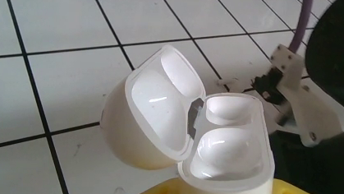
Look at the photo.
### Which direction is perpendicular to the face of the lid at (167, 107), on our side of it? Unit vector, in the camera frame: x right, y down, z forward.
x=0.73, y=-0.56, z=-0.40

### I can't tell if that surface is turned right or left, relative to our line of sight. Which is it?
right

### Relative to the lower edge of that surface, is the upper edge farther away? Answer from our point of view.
yes

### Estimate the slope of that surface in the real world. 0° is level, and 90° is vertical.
34 degrees

